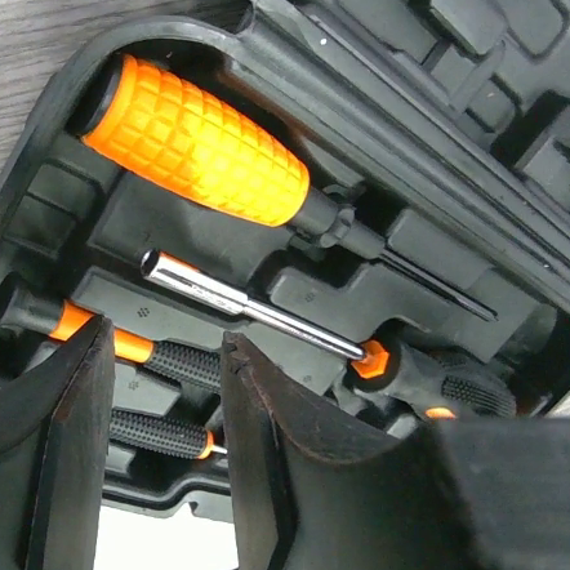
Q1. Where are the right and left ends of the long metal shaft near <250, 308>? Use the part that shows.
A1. <366, 356> and <141, 262>

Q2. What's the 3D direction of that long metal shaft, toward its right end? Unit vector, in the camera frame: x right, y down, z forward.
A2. [0.66, 0.32, 0.68]

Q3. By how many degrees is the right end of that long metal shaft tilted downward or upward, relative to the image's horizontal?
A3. 23° down.

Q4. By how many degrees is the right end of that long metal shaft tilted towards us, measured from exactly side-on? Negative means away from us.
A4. -43

